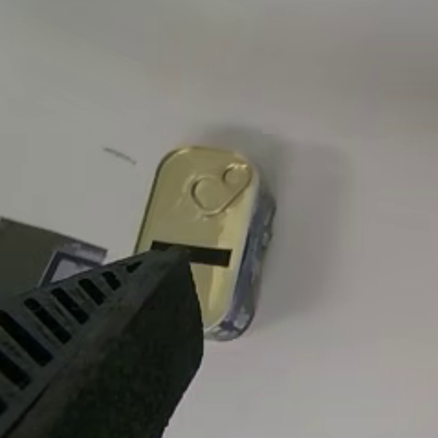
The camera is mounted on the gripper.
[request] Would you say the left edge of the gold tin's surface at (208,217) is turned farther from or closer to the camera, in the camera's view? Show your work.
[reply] Normal (right, down, forward): (-0.28, -0.28, -0.92)
Result: farther
